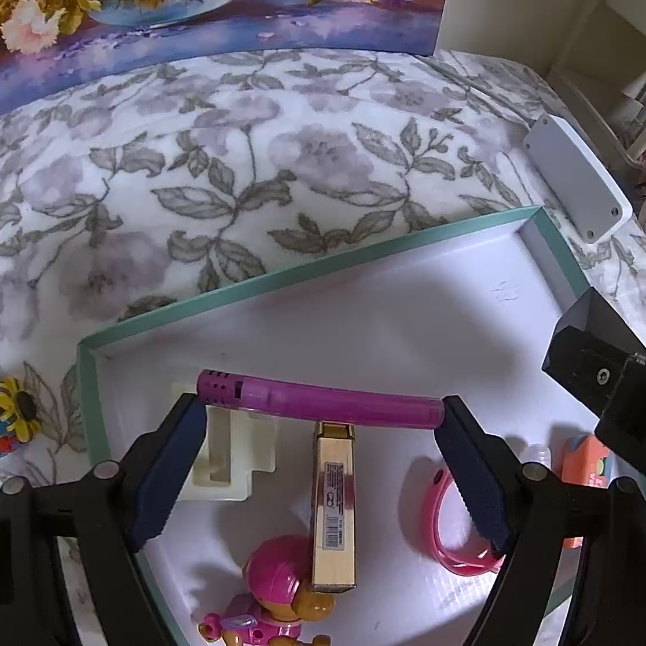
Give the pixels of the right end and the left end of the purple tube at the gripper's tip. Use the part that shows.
443,415 and 196,384

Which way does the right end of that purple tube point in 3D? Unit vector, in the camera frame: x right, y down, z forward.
(0.99, 0.14, 0.04)

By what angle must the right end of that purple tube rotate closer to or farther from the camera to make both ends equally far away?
Turn it 4 degrees closer to the camera.

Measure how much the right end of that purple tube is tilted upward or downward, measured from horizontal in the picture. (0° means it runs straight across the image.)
7 degrees down.

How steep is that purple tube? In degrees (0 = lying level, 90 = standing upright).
0 degrees.

